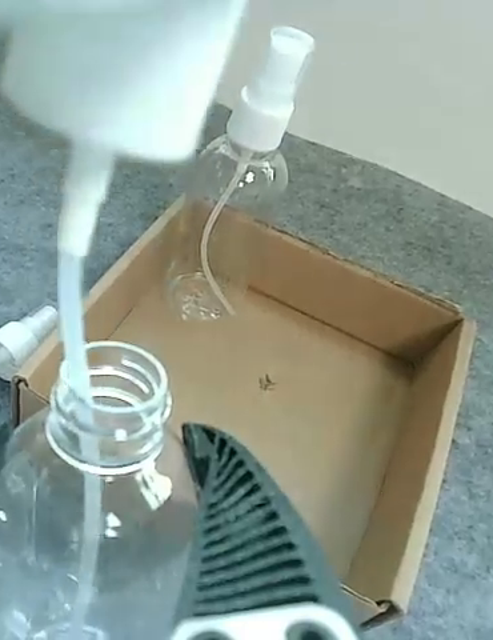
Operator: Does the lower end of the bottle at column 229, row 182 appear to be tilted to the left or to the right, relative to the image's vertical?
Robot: To the left.
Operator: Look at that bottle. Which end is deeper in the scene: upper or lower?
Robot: The lower end.
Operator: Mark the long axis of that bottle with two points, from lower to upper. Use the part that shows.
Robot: column 165, row 311 and column 303, row 32
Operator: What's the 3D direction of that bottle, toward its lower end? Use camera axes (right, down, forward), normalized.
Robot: [-0.37, 0.52, 0.77]
